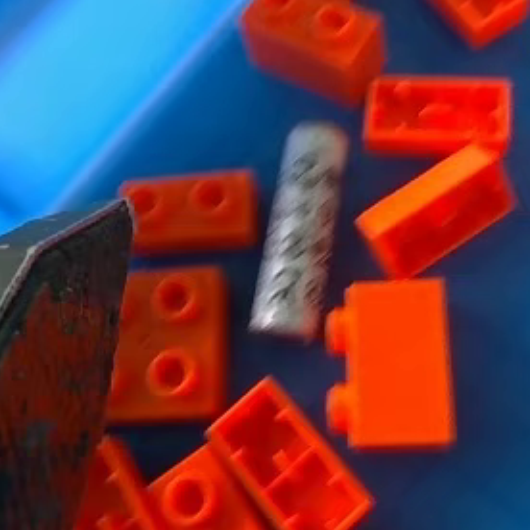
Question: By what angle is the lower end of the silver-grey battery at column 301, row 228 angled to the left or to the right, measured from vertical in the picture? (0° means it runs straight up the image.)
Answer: 10 degrees to the left

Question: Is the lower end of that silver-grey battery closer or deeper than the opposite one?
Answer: closer

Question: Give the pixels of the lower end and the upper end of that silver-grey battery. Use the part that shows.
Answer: column 282, row 336 and column 320, row 122

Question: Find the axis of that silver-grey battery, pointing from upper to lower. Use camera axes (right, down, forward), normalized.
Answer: [-0.18, 0.94, -0.28]

